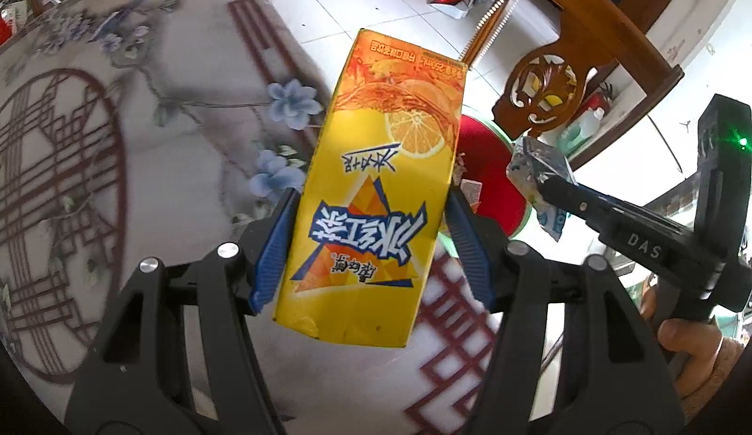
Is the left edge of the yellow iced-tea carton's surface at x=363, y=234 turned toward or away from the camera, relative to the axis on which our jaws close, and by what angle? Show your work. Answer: Normal (right, down, forward): [0.17, -0.03, -0.98]
Line between the fingertips: [1.00, 0.00, 0.02]
Result: Toward by 9 degrees.
